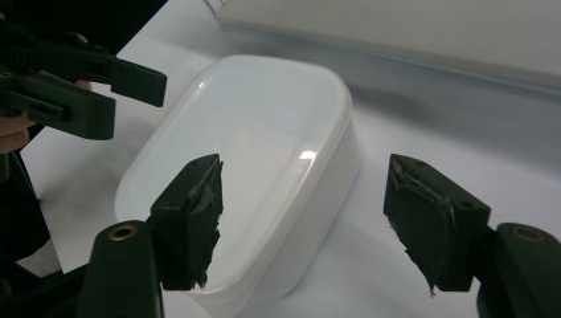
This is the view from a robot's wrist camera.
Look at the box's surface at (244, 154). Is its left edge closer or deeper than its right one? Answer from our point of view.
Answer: deeper
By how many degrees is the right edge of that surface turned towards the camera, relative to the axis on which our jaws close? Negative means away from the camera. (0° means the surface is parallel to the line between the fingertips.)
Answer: 24
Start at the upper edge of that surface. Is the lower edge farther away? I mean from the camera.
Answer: no
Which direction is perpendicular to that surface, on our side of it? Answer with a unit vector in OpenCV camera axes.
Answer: (-0.40, -0.46, -0.79)
